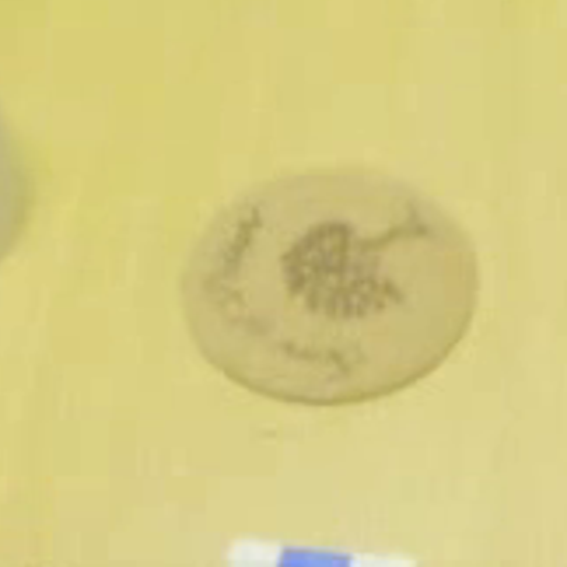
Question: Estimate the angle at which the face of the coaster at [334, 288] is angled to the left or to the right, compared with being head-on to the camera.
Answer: Left by 5°.

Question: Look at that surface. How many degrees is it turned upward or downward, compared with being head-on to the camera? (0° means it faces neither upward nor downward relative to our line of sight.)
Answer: Up by 33°.

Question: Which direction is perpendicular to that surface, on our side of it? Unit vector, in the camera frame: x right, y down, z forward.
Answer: [-0.11, -0.55, -0.83]

